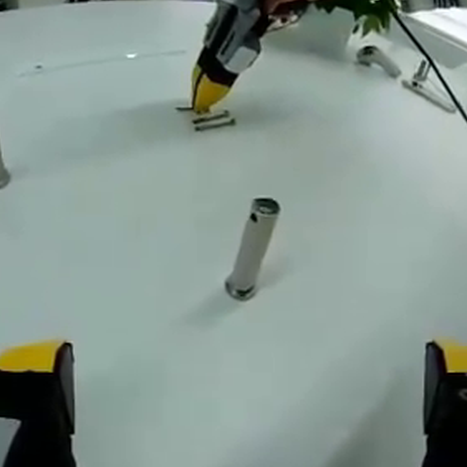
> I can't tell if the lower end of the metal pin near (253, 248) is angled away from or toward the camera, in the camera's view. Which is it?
Away
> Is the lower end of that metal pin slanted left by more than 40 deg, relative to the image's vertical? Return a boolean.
False
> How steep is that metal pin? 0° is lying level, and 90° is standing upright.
89 deg
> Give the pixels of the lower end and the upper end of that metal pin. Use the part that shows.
(236, 299) and (269, 198)
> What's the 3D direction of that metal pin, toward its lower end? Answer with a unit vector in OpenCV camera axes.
[-0.18, 0.70, 0.69]
